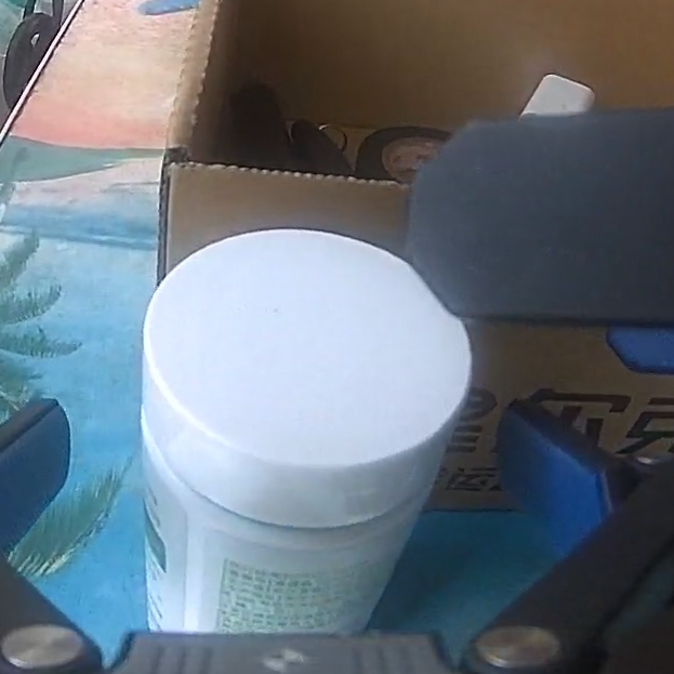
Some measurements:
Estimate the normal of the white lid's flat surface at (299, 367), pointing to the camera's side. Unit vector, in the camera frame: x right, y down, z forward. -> [0.16, -0.66, -0.74]
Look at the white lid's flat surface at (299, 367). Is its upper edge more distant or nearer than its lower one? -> more distant
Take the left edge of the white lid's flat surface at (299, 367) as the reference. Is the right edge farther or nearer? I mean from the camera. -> farther
